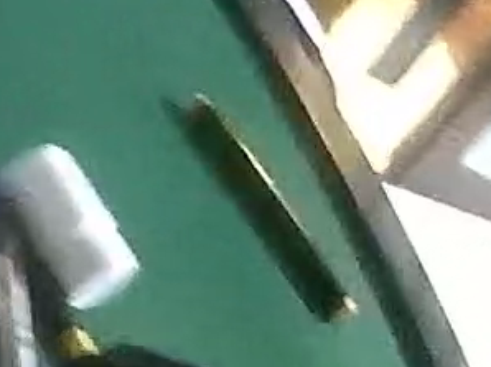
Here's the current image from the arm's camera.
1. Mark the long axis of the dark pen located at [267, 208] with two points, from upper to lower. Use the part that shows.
[189, 98] and [341, 320]
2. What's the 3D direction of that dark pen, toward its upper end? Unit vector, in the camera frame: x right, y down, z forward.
x=-0.57, y=-0.76, z=0.30
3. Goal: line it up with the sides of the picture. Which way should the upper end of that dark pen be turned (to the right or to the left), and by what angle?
Turn it 34° to the right
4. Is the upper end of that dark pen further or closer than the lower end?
Further
